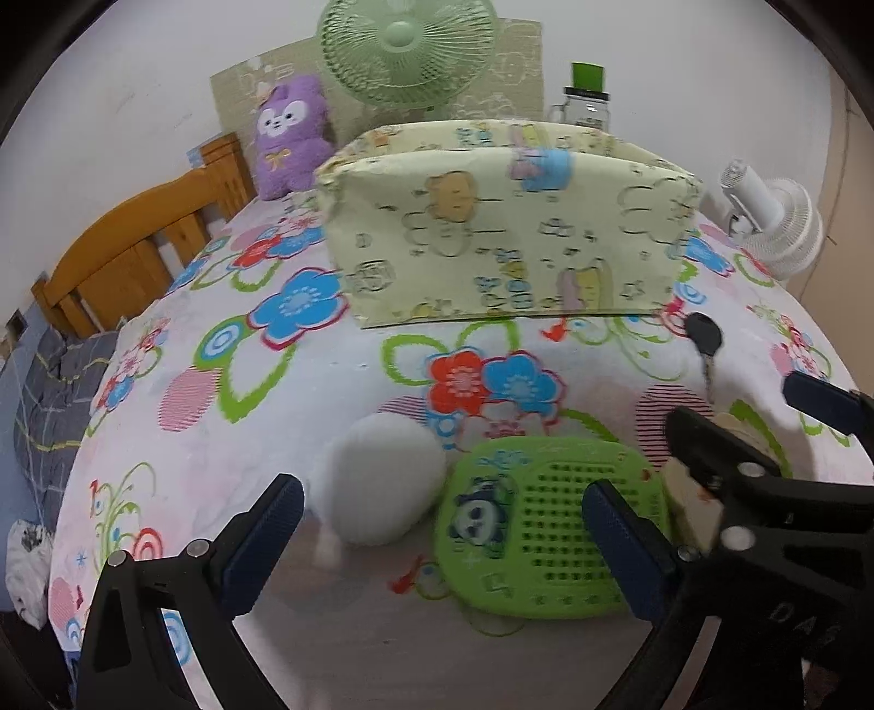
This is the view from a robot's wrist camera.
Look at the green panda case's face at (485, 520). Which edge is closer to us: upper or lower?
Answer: The lower edge
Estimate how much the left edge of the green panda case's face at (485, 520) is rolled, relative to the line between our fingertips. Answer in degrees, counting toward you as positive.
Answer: -7
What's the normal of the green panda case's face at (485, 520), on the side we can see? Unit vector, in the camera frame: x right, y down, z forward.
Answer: [-0.11, -0.71, -0.70]
